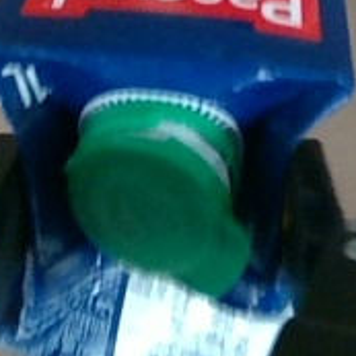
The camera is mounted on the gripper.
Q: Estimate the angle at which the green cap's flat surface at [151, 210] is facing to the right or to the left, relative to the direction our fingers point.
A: 12 degrees left
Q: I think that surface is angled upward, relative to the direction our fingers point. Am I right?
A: no
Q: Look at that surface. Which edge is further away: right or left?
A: left
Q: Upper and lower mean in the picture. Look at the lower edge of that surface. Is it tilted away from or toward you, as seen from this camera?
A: away
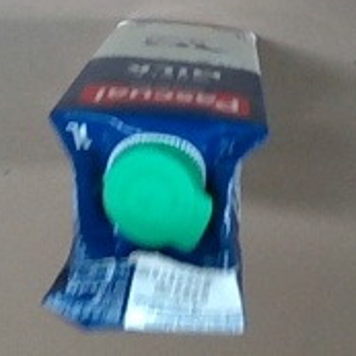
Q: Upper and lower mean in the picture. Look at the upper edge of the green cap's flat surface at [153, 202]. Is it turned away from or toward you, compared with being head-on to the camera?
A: toward
